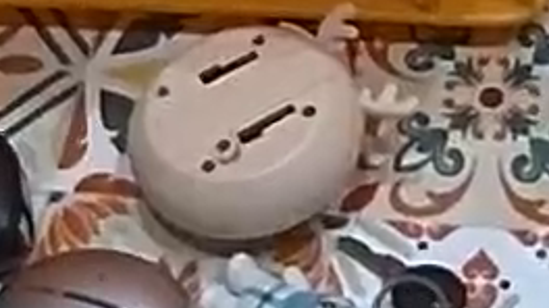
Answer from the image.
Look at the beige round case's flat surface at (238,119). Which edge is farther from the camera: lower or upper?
Upper.
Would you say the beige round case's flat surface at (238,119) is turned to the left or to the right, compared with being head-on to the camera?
Left.
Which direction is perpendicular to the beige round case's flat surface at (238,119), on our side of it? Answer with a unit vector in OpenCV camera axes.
x=-0.19, y=-0.56, z=-0.80
